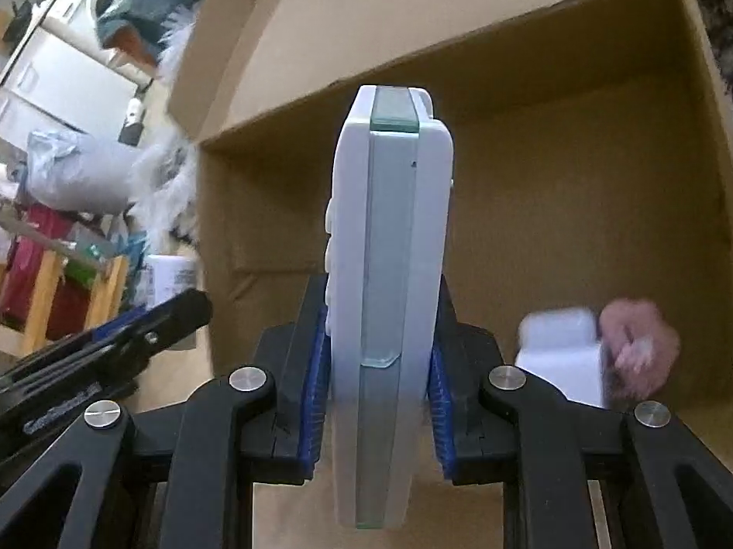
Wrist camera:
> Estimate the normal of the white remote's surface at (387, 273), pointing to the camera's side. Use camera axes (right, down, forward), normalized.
x=-0.03, y=0.45, z=-0.89
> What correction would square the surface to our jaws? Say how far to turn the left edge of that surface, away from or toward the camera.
0°.
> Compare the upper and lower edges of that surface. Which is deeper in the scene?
The lower edge.
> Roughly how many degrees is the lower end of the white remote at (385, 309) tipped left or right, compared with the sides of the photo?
Left by 4°.
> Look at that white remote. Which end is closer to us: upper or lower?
The upper end.
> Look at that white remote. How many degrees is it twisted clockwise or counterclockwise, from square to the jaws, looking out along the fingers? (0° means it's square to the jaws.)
Clockwise by 3°.
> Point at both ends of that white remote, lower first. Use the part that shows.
(368, 528) and (399, 87)
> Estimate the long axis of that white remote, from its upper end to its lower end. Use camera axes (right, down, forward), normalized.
x=-0.04, y=0.89, z=0.46
